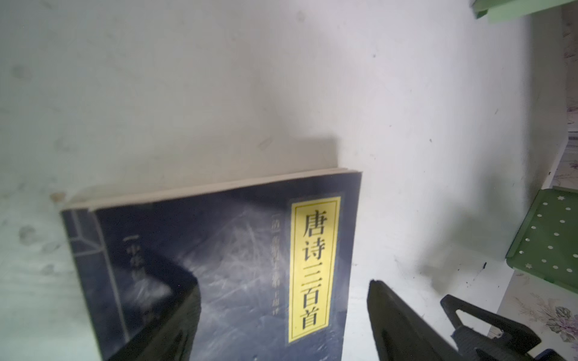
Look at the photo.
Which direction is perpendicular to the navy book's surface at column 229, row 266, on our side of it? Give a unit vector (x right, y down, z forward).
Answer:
[0.45, 0.27, -0.85]
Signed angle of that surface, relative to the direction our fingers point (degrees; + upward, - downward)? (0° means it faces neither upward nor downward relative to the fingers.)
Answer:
9
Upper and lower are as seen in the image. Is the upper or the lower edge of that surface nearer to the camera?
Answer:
the upper edge
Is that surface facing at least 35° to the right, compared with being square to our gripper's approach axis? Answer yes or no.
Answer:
no
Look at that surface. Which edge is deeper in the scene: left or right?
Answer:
the right edge
